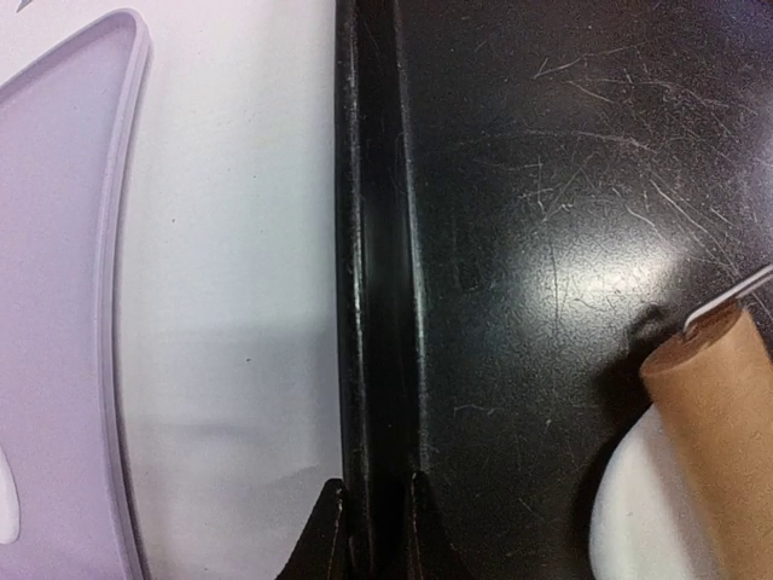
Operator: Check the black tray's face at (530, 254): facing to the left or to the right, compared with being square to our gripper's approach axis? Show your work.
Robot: Normal (right, down, forward): x=-0.15, y=-0.11, z=-0.98
Fingers: x=-0.02, y=-0.44, z=0.90
Result: left
